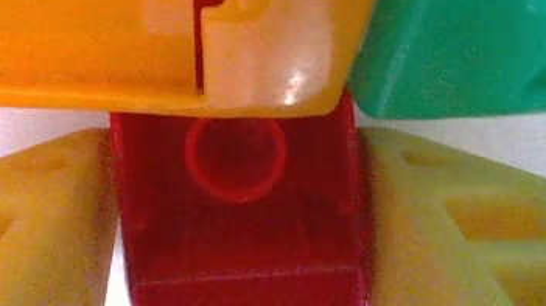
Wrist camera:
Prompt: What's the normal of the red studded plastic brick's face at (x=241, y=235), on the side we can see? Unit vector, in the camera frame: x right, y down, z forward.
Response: x=0.08, y=0.18, z=-0.98

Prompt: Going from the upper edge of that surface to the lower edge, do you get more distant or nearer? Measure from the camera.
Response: more distant

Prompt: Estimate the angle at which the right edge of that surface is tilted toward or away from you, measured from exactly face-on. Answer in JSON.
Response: {"direction": "away", "degrees": 2}

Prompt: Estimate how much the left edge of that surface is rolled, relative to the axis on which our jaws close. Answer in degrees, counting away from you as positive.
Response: -1

